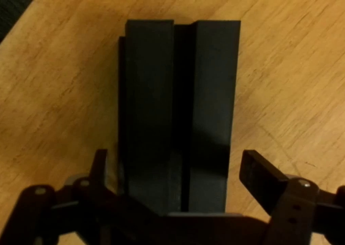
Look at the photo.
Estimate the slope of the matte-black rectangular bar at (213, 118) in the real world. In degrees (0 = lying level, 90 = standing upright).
0 degrees
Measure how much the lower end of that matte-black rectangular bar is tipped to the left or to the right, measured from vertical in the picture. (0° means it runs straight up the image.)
5 degrees left
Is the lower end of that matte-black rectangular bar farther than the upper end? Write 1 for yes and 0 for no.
1
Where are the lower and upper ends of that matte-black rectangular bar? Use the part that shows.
(205, 214) and (221, 19)
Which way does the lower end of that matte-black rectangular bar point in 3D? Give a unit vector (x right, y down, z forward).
[-0.04, 0.98, 0.22]
